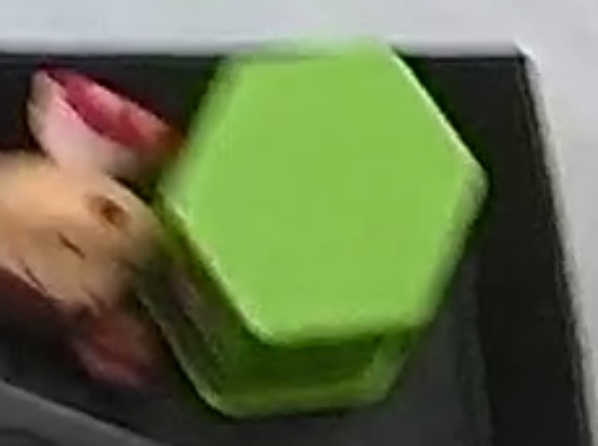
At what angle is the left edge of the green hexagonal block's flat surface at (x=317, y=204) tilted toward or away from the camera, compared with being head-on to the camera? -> toward the camera by 9 deg
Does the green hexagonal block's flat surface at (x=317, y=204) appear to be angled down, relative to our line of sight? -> nope
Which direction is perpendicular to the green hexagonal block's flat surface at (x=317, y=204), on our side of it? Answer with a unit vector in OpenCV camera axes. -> (0.14, -0.34, -0.93)
